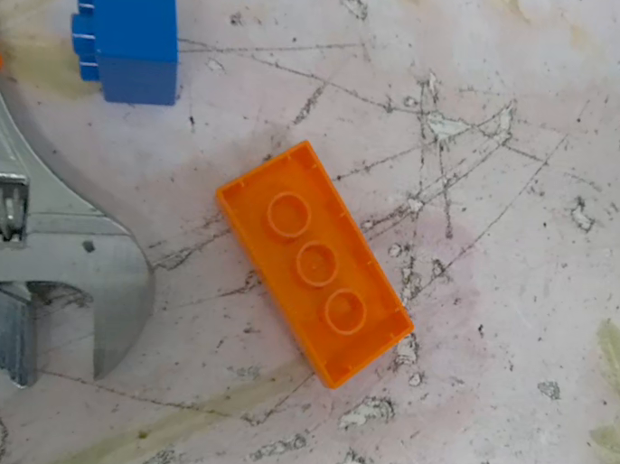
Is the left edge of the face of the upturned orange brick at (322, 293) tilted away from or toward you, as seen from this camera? Toward me
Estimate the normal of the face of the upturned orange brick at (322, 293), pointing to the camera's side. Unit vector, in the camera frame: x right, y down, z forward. x=0.23, y=-0.25, z=-0.94
